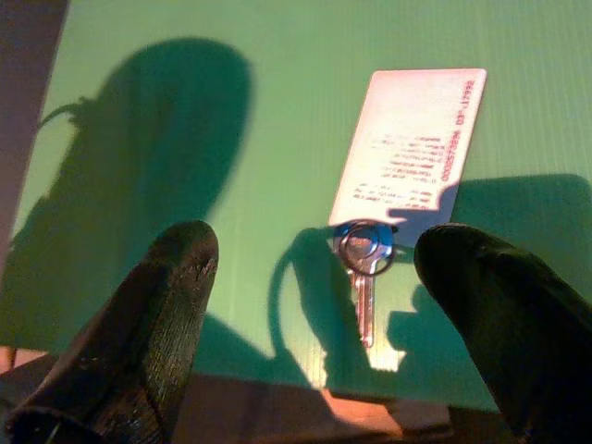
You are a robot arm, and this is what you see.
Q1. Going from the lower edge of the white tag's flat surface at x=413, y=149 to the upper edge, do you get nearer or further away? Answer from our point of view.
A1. Further away

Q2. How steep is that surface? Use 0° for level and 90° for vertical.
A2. 0 degrees

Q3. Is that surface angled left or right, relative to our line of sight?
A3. Left

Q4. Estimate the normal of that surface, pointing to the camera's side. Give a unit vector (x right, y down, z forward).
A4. [-0.44, -0.22, -0.87]

